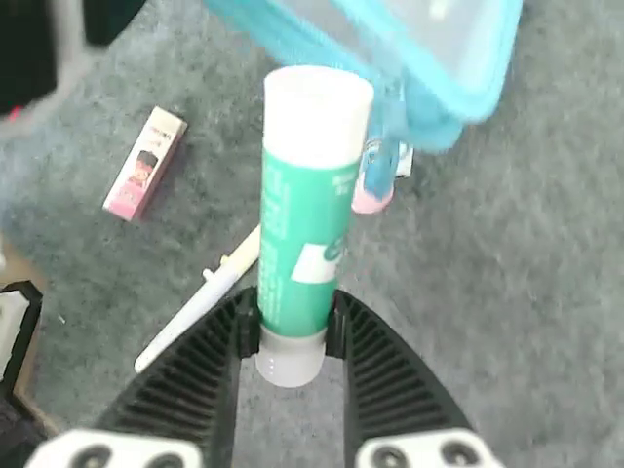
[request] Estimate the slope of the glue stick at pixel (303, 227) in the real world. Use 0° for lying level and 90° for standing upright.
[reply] 32 deg
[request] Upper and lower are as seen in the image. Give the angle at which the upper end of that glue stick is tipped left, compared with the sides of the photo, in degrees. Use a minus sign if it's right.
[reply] -6
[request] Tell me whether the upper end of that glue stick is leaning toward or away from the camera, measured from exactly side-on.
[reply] toward
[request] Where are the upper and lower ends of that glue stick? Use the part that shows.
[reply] (322, 66) and (285, 386)
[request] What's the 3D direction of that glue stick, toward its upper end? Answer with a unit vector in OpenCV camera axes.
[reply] x=0.10, y=-0.79, z=-0.60
